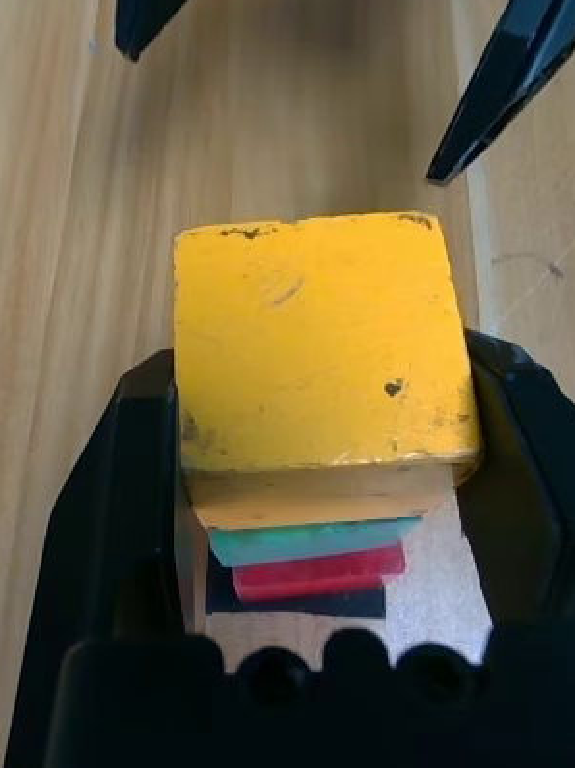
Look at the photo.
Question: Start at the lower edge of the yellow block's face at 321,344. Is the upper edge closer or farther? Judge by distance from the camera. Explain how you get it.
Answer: Normal (right, down, forward): [0.00, -0.36, -0.93]
Result: Farther

